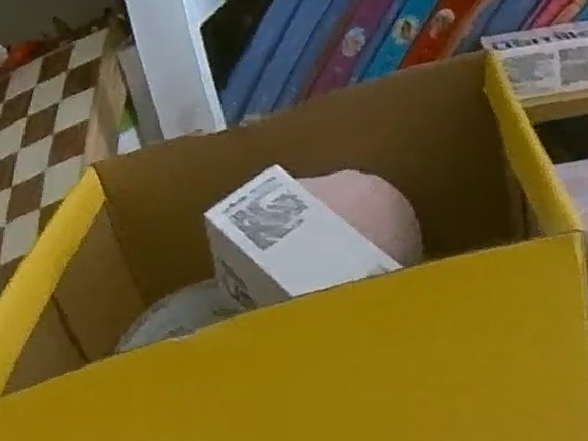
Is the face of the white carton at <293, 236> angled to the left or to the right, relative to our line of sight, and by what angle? left by 5 deg
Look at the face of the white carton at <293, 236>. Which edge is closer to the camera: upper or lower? lower
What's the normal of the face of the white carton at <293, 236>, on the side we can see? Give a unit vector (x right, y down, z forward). (-0.07, -0.66, -0.75)
